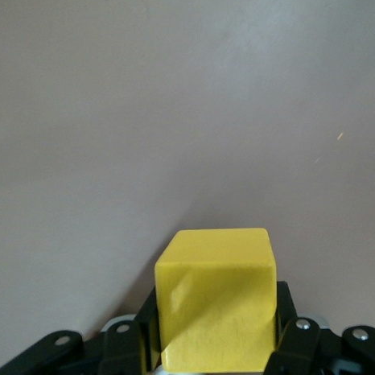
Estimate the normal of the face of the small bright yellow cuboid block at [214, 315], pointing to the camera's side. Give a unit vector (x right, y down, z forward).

(-0.21, 0.08, -0.97)

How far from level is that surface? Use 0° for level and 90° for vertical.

9 degrees.

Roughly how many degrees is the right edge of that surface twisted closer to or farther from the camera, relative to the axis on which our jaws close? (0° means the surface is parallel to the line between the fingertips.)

Closer by 3 degrees.

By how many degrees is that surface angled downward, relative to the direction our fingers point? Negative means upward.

-3

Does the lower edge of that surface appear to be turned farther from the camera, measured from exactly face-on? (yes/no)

Yes.

